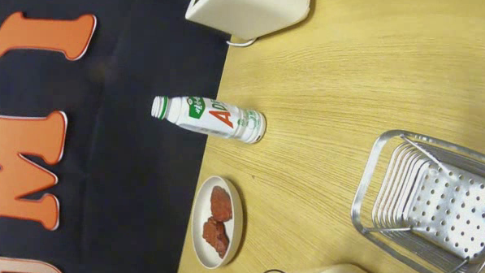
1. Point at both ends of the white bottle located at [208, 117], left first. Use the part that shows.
[151, 105] and [264, 132]
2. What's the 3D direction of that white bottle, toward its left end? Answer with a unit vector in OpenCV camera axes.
x=-0.89, y=-0.25, z=-0.37
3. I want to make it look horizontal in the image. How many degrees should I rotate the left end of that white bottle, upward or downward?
turn it 13 degrees down
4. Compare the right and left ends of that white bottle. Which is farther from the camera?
right
